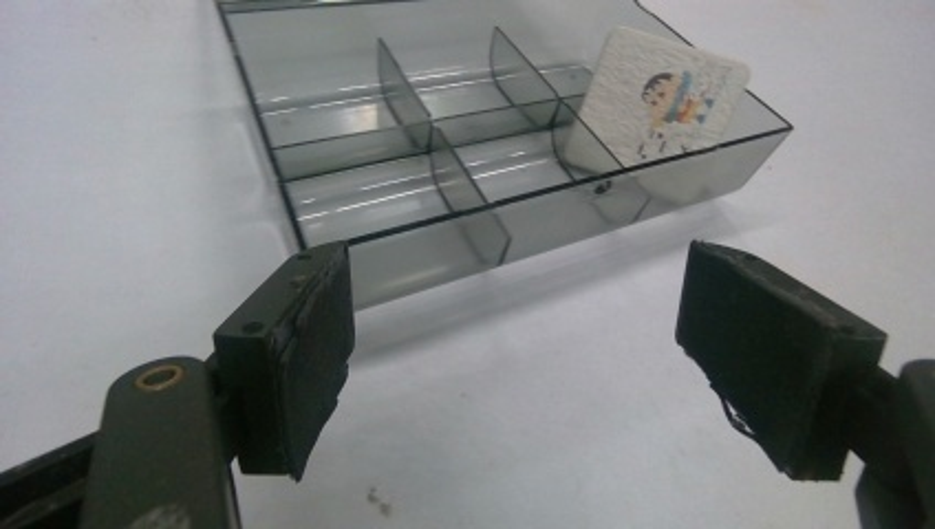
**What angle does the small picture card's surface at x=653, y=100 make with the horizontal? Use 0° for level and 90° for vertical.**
54°

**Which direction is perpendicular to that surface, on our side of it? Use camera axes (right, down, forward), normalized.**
[-0.22, 0.23, -0.95]

